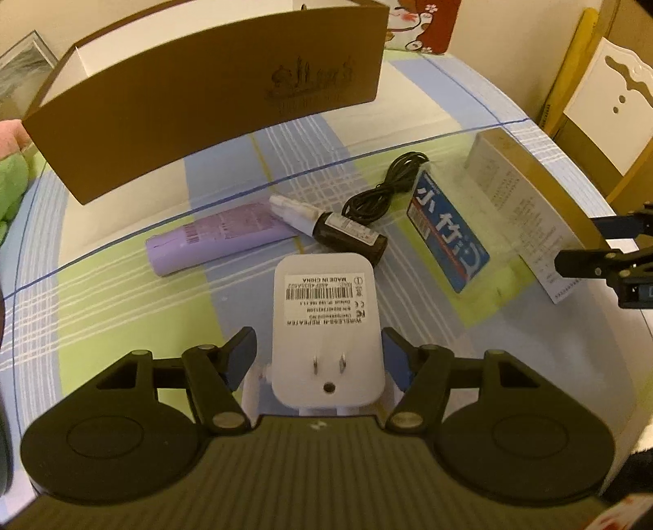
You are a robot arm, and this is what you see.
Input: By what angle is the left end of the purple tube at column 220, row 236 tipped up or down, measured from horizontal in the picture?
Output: down by 18 degrees
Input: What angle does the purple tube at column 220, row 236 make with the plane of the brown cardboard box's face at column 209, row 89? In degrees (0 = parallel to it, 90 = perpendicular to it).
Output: 2 degrees
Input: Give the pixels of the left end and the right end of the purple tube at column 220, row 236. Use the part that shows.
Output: column 149, row 260 and column 292, row 214
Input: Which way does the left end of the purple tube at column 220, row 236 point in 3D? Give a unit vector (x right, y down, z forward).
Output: (-0.85, 0.33, -0.42)
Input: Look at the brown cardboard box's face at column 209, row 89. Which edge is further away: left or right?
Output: right
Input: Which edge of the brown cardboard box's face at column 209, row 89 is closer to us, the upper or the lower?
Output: upper
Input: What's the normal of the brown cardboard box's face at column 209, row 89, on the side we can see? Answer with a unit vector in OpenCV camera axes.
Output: (0.45, 0.82, -0.36)
